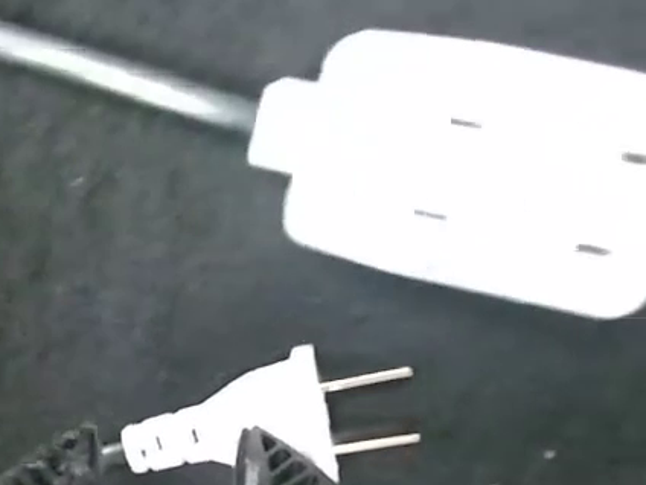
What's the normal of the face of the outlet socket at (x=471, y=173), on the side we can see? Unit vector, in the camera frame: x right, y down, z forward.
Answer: [0.11, 0.24, -0.96]
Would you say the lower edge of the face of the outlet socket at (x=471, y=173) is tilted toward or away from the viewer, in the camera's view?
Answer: Away
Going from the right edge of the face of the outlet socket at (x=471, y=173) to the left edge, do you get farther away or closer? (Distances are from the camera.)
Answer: Closer
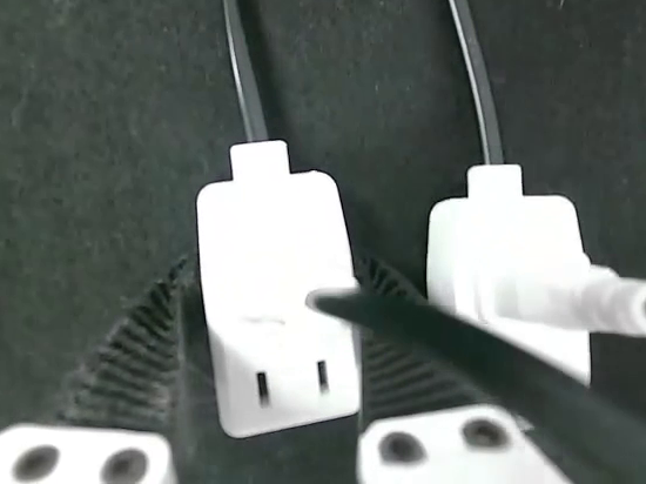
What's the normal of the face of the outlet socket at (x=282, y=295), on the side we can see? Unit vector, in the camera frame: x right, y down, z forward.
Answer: [0.07, 0.04, -1.00]
